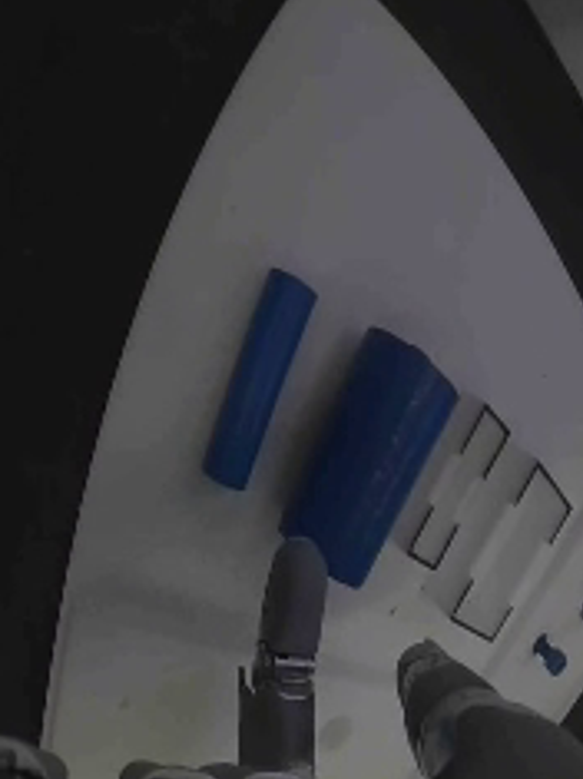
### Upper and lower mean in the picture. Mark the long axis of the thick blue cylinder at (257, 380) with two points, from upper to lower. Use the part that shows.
(296, 278) and (223, 482)

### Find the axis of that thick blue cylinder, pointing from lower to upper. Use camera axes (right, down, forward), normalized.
(0.41, -0.91, -0.01)

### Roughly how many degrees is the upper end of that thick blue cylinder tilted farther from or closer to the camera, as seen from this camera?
1 deg closer

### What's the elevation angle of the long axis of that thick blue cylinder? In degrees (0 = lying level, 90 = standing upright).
0 deg

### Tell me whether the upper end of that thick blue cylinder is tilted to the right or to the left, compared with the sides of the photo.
right

